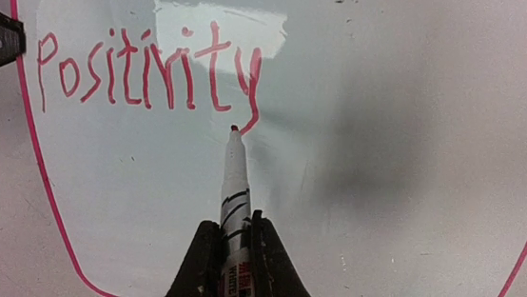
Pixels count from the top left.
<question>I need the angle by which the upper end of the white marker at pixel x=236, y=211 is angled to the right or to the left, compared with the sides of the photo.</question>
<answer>0 degrees.</answer>
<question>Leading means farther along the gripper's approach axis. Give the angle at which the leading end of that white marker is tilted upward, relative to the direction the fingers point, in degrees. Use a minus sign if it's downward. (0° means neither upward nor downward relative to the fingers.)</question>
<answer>-10</answer>
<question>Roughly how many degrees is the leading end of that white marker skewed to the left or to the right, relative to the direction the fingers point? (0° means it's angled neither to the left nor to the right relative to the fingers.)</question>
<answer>0 degrees.</answer>
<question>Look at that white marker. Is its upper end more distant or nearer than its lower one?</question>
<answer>More distant.</answer>
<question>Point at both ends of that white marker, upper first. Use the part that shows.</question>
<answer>x=236, y=126 and x=235, y=296</answer>
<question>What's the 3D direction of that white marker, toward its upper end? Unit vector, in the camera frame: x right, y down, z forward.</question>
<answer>x=-0.08, y=-0.50, z=0.86</answer>
